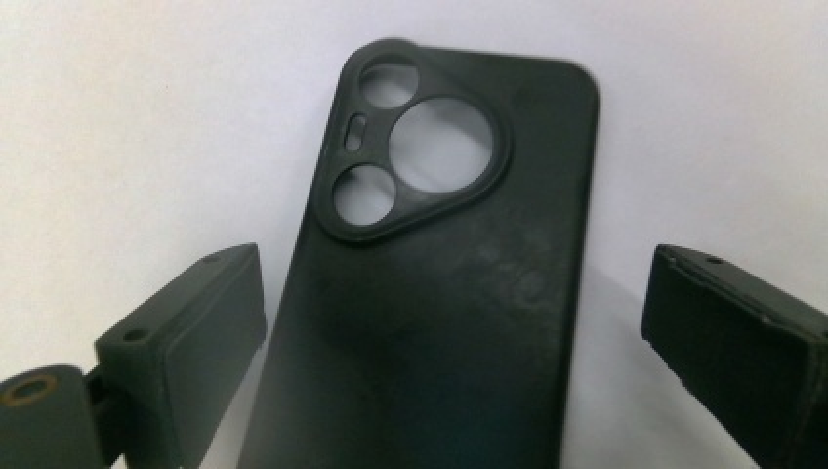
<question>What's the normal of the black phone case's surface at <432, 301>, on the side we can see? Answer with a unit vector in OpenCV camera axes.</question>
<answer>x=-0.07, y=-0.24, z=-0.97</answer>
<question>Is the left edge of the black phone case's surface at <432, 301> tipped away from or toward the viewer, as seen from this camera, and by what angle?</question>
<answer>2° away.</answer>
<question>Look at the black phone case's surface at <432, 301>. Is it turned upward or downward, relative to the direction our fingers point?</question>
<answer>Up.</answer>
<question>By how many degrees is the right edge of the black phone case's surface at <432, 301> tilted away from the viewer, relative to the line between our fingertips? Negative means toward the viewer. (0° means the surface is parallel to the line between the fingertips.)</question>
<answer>-5</answer>
